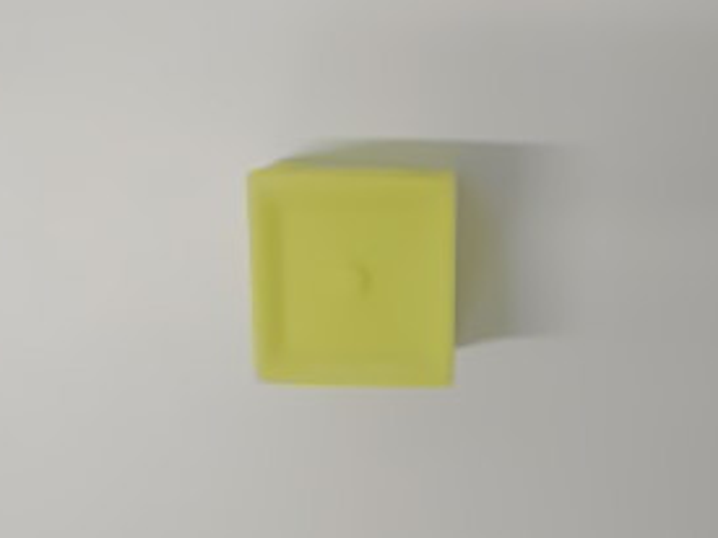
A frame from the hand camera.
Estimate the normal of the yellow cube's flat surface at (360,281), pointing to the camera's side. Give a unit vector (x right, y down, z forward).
[-0.05, 0.11, -0.99]
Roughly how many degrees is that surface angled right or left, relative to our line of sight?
3 degrees left
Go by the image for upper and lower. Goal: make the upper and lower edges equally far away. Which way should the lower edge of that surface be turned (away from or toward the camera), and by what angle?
Turn it 7 degrees toward the camera
